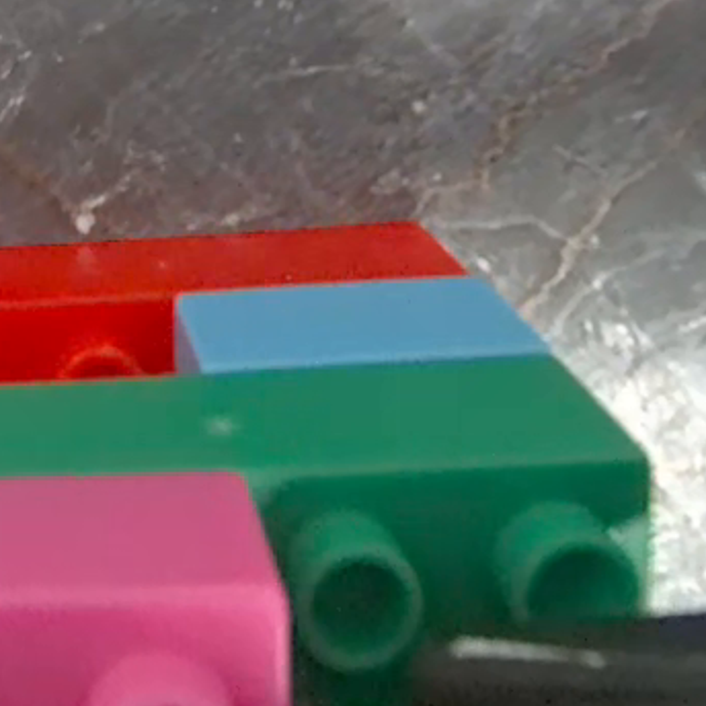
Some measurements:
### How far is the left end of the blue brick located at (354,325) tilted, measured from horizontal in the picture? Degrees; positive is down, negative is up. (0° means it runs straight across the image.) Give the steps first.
Ends: left (175,336); right (542,314)
Result: 3

